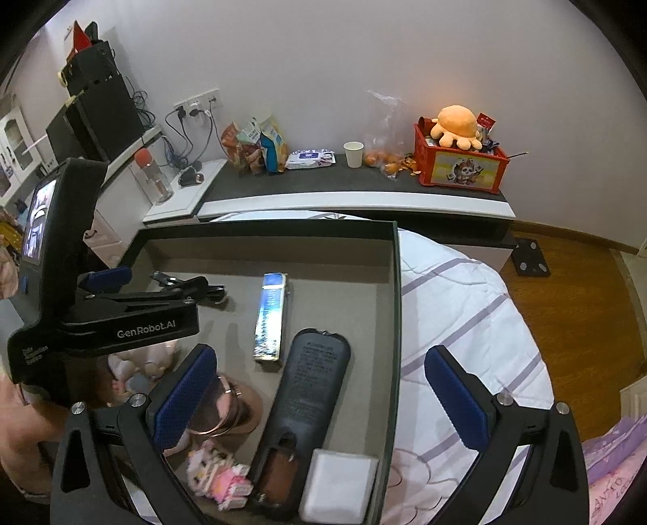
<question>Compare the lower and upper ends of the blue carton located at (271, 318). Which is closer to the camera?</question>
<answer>the lower end</answer>
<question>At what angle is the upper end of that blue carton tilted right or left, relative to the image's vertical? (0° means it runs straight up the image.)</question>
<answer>7° right</answer>
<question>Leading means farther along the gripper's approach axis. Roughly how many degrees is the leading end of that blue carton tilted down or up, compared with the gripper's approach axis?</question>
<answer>42° up</answer>
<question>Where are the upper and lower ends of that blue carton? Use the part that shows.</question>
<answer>(277, 272) and (266, 364)</answer>
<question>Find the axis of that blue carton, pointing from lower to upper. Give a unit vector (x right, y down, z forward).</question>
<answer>[0.02, -0.81, 0.59]</answer>
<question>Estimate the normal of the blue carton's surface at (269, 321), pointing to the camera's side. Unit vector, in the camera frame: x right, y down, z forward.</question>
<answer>[-0.08, -0.59, -0.81]</answer>
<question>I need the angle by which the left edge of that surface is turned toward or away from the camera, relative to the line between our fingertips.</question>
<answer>6° away from the camera</answer>
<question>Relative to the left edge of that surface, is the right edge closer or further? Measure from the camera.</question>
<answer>closer</answer>
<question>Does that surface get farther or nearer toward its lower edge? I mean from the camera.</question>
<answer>nearer</answer>
